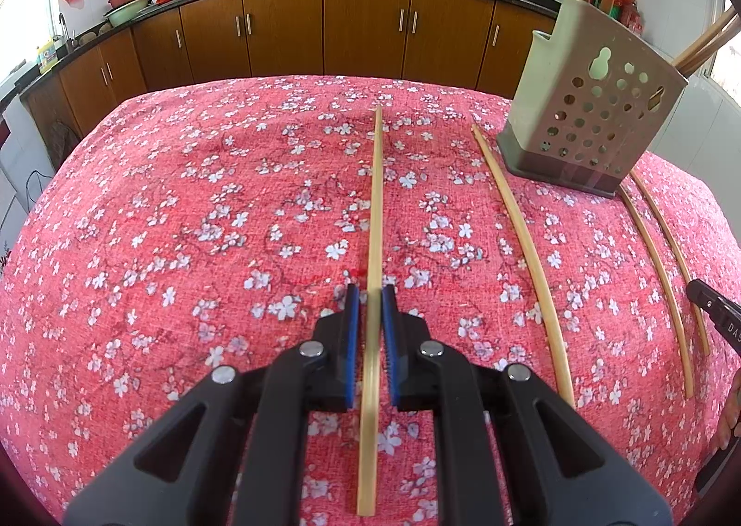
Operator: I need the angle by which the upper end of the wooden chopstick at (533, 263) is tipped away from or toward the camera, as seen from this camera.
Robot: away by 31 deg
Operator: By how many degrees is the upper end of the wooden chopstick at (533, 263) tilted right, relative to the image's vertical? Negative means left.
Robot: -19
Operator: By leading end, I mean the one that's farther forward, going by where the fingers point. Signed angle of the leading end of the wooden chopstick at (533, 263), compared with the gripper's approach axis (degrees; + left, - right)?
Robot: 2
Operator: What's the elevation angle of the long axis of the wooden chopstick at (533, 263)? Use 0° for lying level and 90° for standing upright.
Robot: 0 deg
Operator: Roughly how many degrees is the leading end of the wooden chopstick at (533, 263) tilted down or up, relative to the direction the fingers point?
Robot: up by 37 deg
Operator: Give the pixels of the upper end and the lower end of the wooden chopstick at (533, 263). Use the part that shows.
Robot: (471, 125) and (568, 408)
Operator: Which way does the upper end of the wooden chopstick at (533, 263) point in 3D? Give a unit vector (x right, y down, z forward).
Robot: [-0.03, -0.86, 0.51]
